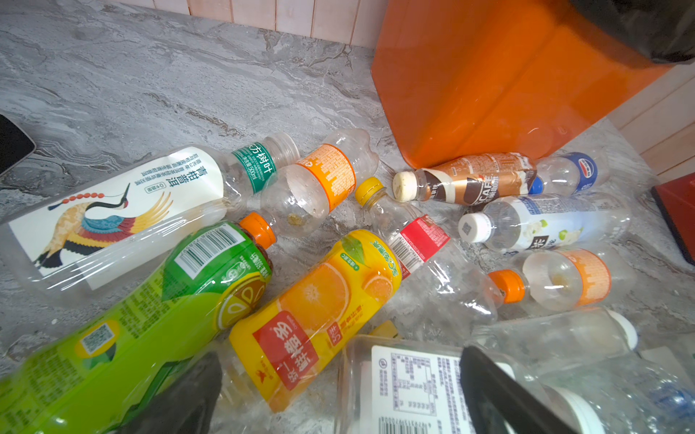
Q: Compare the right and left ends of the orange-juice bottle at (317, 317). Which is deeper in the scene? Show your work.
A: Ends: right (389, 247); left (225, 407)
Axis, left to right (right, down, forward): [0.69, -0.50, 0.52]
Result: the right end
